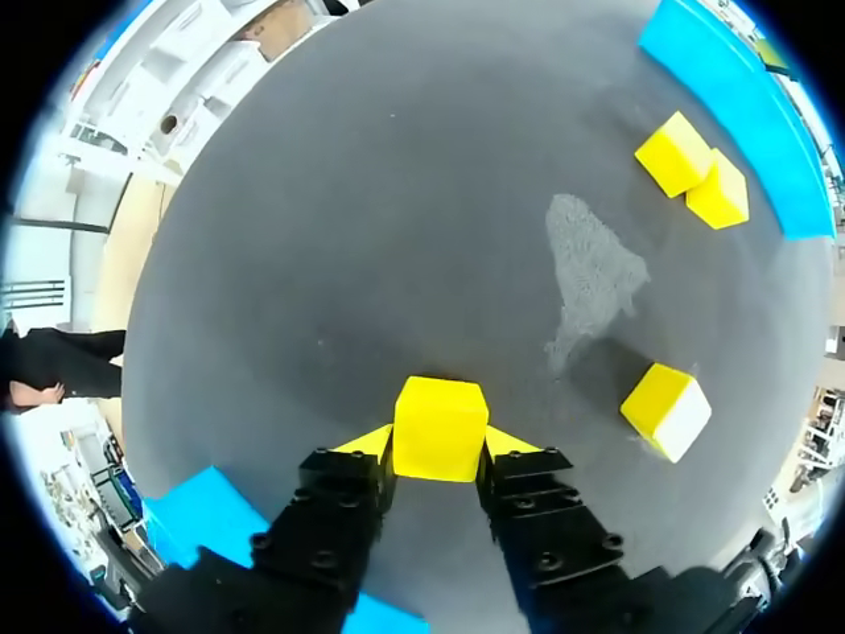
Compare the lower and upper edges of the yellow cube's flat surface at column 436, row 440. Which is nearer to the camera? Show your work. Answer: Normal (right, down, forward): (-0.09, 0.09, -0.99)
Result: upper
